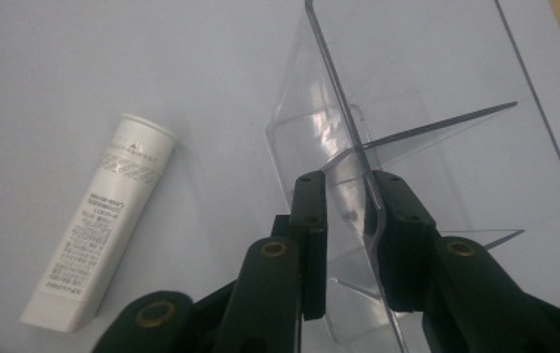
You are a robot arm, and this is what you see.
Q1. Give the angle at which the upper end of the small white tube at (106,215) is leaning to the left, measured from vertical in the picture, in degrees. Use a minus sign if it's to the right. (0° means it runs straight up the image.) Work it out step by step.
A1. Ends: upper (151,122); lower (51,328)
Result: -26

